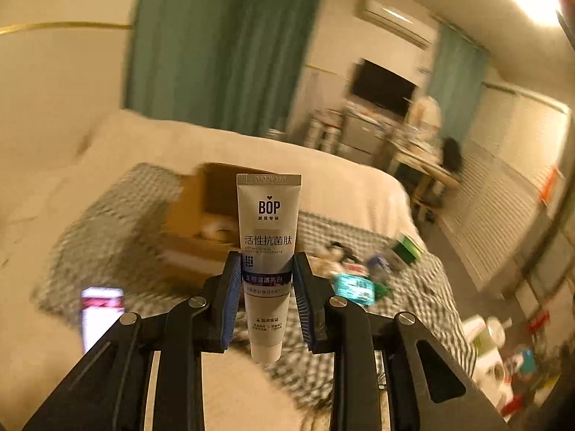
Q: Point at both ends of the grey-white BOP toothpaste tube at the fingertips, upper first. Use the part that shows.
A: column 268, row 173 and column 264, row 364
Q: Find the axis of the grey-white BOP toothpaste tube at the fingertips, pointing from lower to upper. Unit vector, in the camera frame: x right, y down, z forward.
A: x=0.04, y=-0.95, z=-0.30
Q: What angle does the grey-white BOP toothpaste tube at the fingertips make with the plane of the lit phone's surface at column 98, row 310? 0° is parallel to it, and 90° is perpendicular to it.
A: 69 degrees.
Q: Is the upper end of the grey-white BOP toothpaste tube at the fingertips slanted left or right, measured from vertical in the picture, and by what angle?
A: Right by 1 degree.
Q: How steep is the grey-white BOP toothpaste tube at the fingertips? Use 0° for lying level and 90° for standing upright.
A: 62 degrees.
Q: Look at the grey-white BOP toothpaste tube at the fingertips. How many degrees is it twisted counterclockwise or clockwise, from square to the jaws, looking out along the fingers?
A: 0 degrees.
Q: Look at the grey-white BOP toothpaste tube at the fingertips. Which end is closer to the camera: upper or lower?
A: The upper end.
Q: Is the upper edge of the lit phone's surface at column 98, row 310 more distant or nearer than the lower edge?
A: More distant.
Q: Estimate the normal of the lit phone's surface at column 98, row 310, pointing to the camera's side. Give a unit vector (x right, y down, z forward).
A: x=0.31, y=-0.80, z=-0.51
